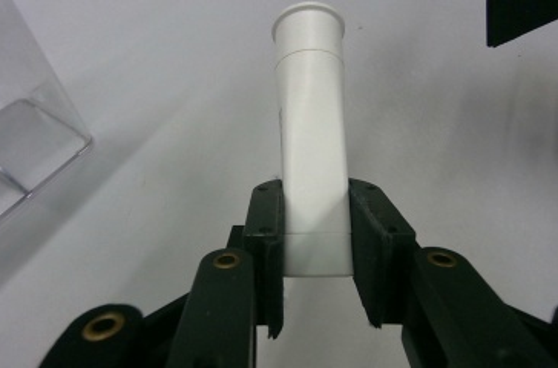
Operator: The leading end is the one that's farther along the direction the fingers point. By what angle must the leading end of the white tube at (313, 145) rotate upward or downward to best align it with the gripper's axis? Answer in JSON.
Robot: {"turn": "down", "degrees": 58}
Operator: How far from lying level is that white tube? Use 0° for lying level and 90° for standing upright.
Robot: 17°
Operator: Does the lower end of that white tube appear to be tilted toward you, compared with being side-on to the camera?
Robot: Yes
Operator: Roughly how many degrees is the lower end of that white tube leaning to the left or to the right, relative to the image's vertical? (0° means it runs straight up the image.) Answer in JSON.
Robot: {"direction": "right", "degrees": 2}
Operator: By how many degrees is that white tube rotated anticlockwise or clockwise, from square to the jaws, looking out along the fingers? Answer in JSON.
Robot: {"direction": "anticlockwise", "degrees": 1}
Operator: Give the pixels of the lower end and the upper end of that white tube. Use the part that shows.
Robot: (318, 276) and (306, 2)
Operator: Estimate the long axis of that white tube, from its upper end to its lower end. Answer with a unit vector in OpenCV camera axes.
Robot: [0.01, 0.97, -0.25]
